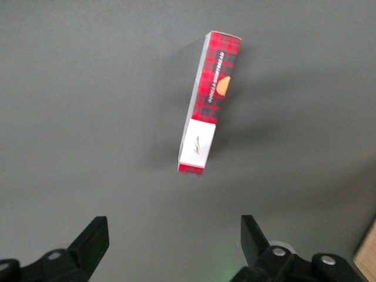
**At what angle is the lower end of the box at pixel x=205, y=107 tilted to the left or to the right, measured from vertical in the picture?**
To the left by 15 degrees

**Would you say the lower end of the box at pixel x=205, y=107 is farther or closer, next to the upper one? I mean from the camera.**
Farther

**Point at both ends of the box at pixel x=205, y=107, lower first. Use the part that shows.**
x=187, y=173 and x=225, y=33

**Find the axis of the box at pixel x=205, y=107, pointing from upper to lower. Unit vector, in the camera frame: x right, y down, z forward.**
(-0.23, 0.89, 0.40)

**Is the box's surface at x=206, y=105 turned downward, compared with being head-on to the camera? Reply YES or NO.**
YES

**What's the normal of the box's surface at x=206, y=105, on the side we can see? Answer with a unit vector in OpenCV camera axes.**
(0.01, 0.42, -0.91)

